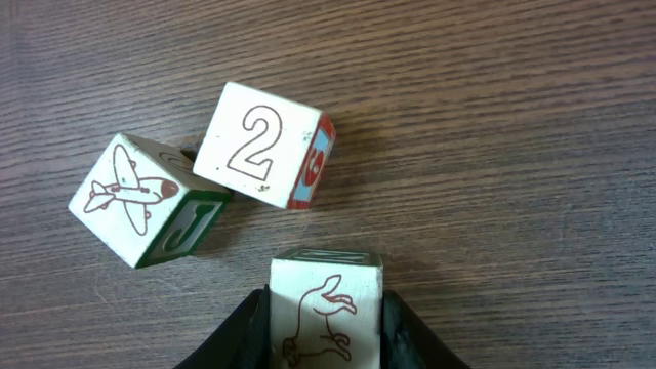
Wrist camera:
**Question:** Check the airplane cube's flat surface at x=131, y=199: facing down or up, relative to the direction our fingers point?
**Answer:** up

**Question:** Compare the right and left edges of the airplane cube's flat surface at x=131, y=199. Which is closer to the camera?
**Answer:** right

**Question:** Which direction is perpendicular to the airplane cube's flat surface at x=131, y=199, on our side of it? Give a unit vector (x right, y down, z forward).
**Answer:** [-0.16, -0.08, -0.98]

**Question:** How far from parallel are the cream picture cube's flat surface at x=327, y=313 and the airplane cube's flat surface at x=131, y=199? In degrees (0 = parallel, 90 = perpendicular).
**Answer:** 3 degrees

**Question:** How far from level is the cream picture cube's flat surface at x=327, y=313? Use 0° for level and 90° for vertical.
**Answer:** 3 degrees

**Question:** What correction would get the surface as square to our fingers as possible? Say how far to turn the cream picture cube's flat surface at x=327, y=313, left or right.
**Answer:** turn it 7 degrees right

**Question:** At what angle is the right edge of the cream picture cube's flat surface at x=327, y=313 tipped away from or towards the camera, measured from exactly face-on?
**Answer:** 7 degrees towards

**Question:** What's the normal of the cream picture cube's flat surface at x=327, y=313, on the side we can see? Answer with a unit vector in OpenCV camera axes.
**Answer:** [-0.11, -0.04, -0.99]

